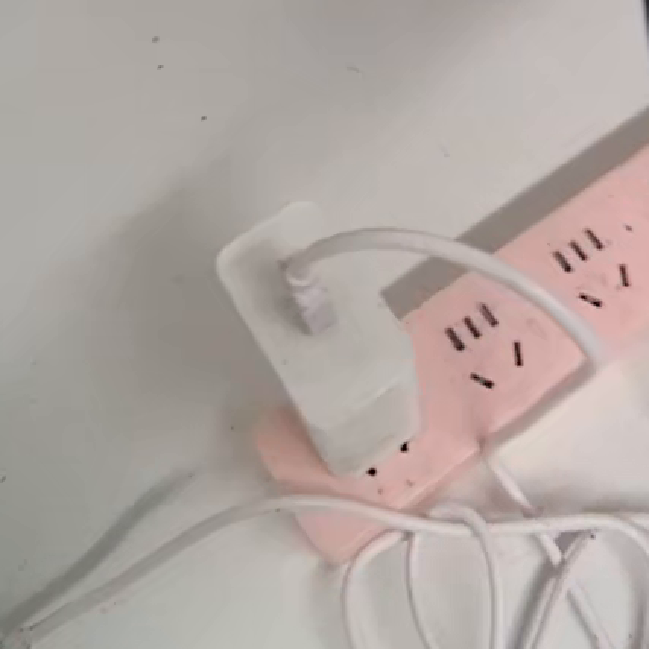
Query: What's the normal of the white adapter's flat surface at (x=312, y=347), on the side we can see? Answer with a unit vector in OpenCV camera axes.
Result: (-0.11, -0.32, -0.94)
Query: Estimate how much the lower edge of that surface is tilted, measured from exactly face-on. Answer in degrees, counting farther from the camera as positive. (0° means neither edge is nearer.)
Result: -18
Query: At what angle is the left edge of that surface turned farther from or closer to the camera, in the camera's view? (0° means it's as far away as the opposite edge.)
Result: 7 deg farther from the camera
